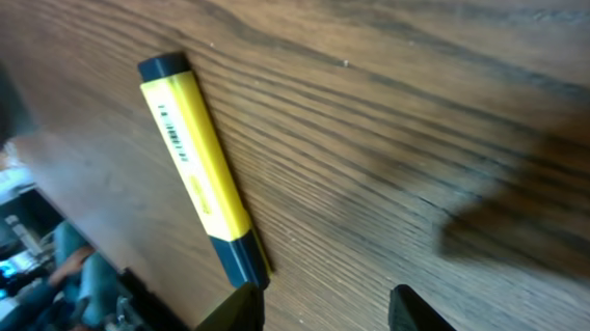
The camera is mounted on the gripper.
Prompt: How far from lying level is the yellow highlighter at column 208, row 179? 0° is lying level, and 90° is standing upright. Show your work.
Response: Ends: lower column 255, row 292; upper column 157, row 56
Axis, upper to lower (right, down, forward): x=0.27, y=0.91, z=0.32
Up: x=-0.67, y=0.44, z=-0.60
Result: 1°.

